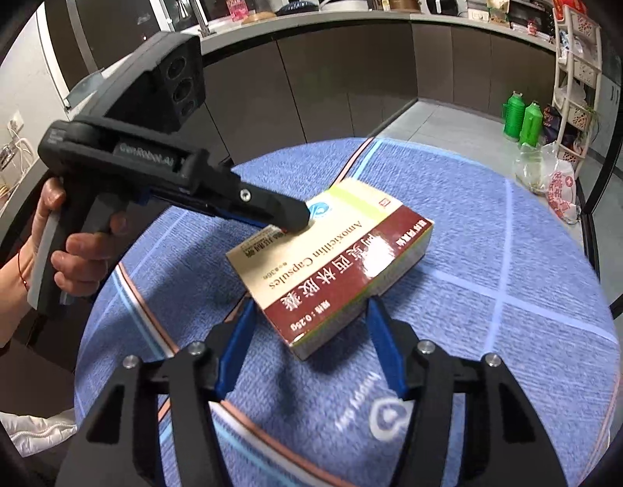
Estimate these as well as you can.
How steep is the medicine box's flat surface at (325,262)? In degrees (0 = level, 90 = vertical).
4 degrees
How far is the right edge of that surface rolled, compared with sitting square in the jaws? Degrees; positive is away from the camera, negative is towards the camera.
-9
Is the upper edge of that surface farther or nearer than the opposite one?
farther
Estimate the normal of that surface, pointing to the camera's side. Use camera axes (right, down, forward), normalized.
[-0.16, -0.64, -0.75]
